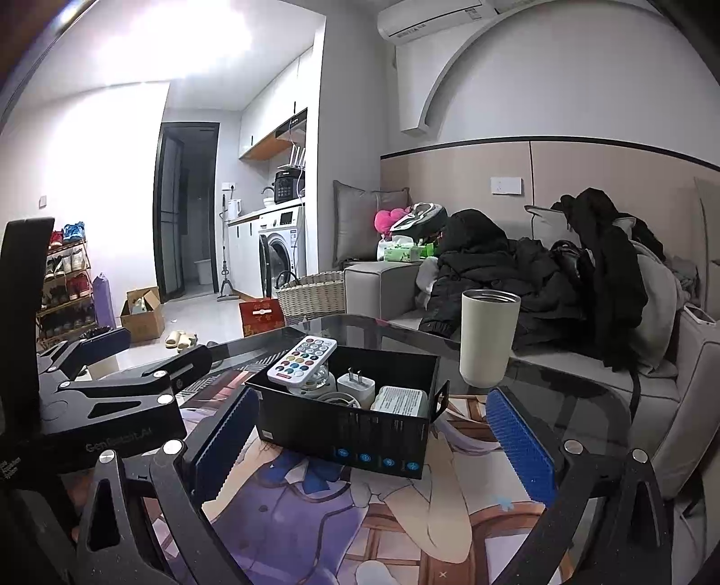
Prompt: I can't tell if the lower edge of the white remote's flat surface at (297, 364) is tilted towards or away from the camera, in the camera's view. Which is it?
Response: towards

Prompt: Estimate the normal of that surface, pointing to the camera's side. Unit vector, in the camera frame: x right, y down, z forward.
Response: [-0.03, -0.94, -0.33]

